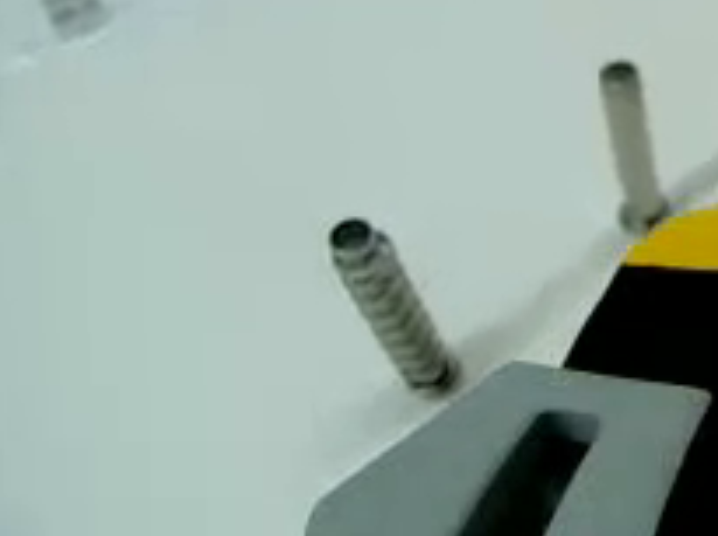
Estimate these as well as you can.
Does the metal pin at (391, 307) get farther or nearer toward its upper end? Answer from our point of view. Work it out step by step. Ends: upper (345, 220); lower (443, 390)
Axis, lower to upper (right, down, forward): x=-0.33, y=-0.66, z=-0.68
Result: Nearer.
